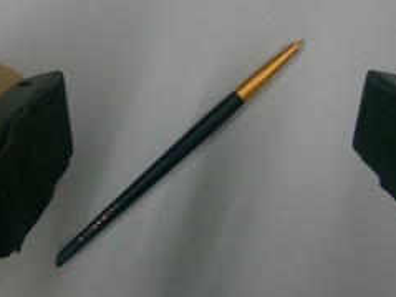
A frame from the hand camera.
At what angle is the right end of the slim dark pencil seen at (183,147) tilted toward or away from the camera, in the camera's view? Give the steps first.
Ends: right (302,40); left (55,262)
Axis, left to right (right, down, forward): (0.75, -0.67, -0.01)
Result: toward by 3 degrees
